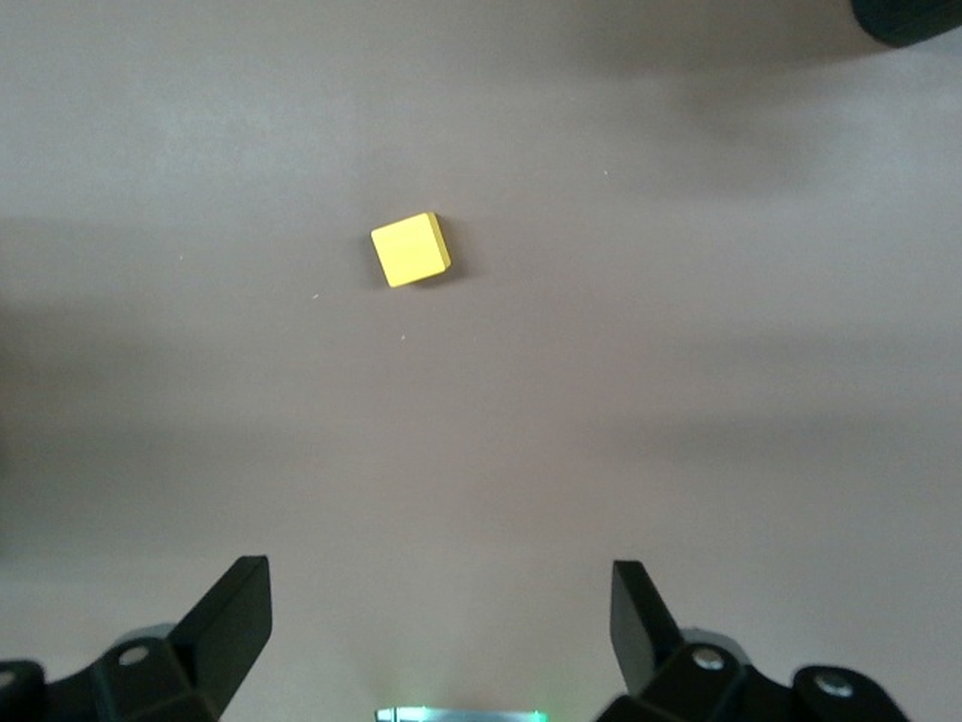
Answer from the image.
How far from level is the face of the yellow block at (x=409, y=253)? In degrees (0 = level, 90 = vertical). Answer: 1°
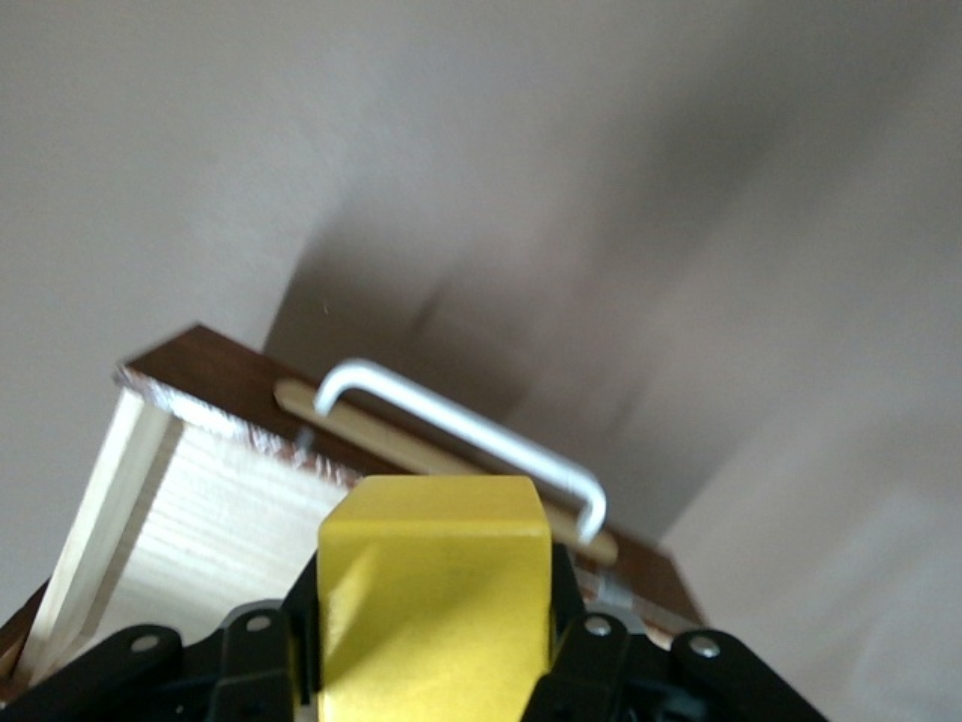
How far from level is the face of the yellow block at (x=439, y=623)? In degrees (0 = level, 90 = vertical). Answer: 23°
